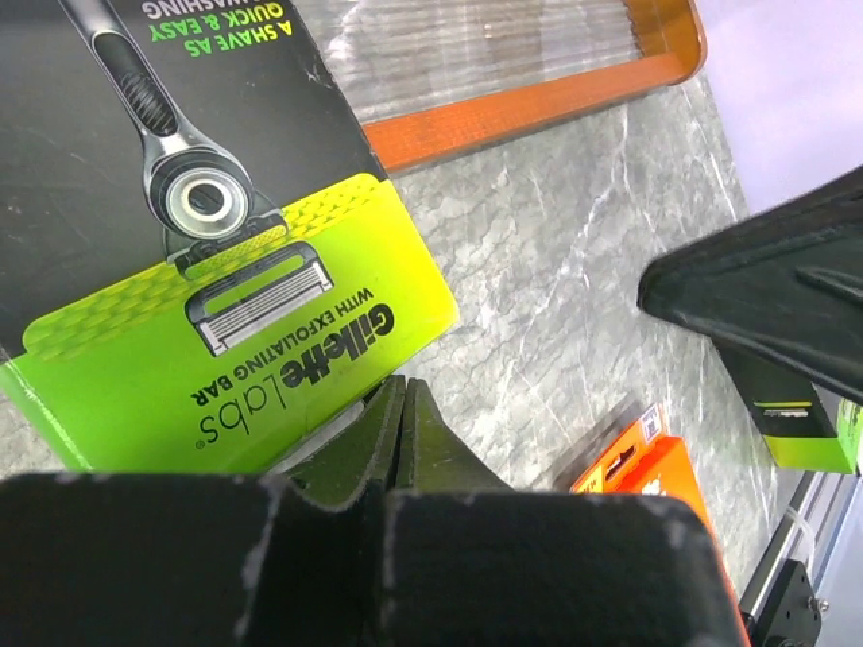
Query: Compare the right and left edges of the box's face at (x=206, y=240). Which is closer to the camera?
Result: left
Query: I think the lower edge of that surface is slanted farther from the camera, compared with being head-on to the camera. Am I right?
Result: no
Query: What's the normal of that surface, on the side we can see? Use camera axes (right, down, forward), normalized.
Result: [0.55, -0.13, -0.82]
